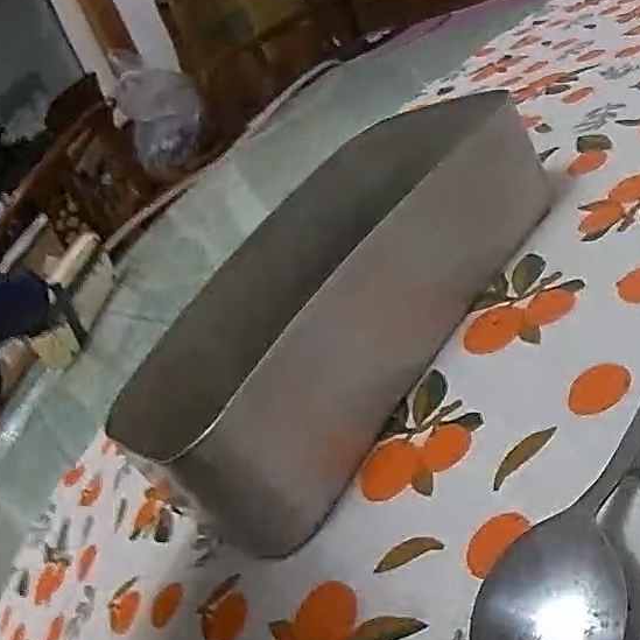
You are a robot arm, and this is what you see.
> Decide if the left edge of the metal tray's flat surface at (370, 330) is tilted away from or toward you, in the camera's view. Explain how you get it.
Normal (right, down, forward): [0.53, 0.02, -0.85]
Result: toward me
